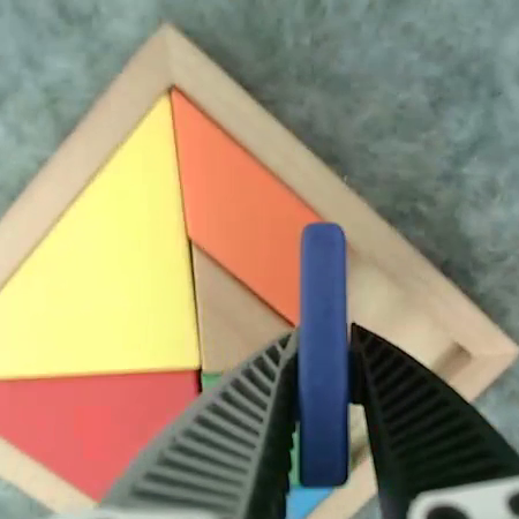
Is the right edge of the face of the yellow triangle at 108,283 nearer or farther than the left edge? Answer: nearer
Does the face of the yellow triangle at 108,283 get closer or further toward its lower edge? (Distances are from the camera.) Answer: further
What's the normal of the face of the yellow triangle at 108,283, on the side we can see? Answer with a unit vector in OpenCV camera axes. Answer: x=-0.15, y=0.18, z=-0.97
